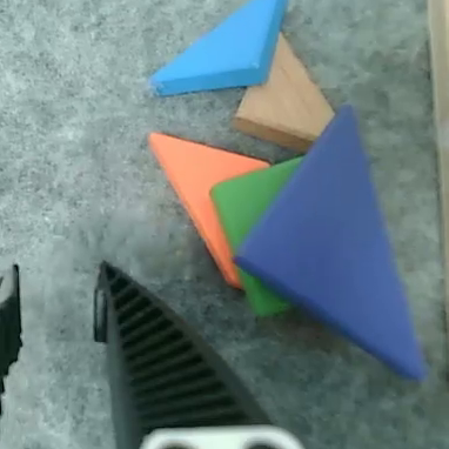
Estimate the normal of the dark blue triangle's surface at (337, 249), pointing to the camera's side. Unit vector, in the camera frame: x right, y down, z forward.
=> [0.12, -0.21, -0.97]
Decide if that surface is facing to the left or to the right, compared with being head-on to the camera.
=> to the right
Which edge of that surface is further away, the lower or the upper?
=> the upper edge
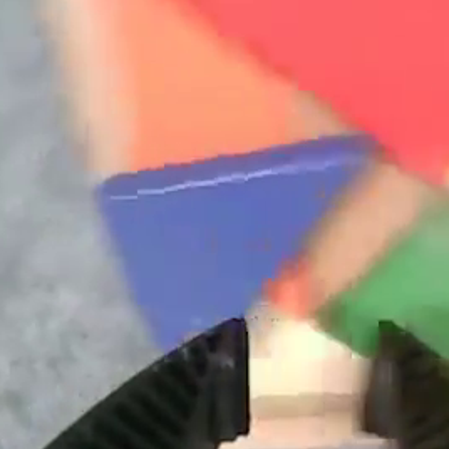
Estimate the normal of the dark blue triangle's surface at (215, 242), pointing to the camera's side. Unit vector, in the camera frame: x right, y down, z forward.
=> [-0.19, 0.55, -0.81]
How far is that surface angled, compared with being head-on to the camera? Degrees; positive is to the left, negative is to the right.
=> 14
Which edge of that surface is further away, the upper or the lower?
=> the lower edge
